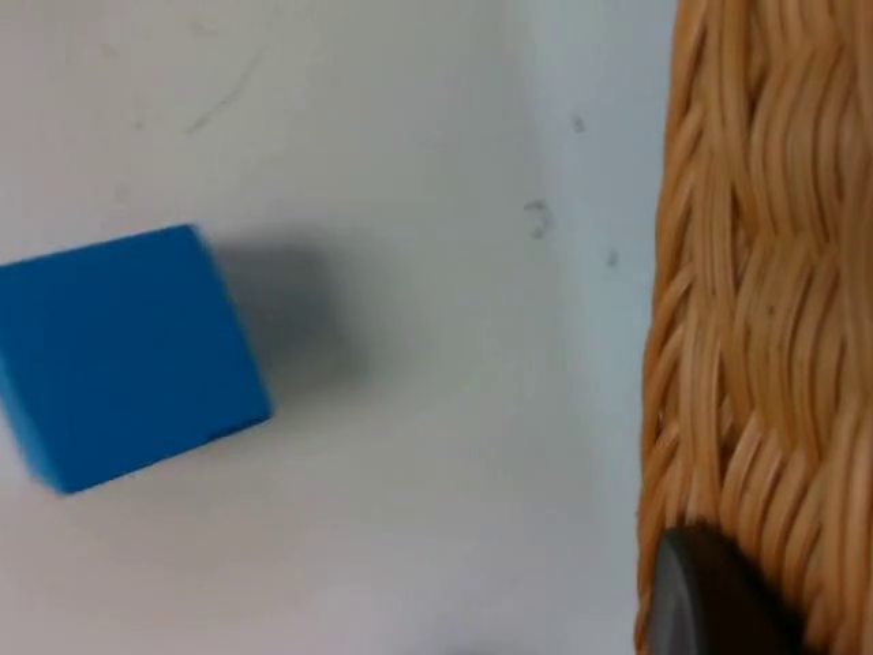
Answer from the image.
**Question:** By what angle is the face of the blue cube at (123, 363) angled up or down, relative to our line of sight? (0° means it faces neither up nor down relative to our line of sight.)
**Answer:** Up by 6 deg.

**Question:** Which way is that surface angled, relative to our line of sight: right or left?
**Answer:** Right.

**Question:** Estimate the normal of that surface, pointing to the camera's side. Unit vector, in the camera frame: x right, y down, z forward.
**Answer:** [0.55, -0.14, -0.83]

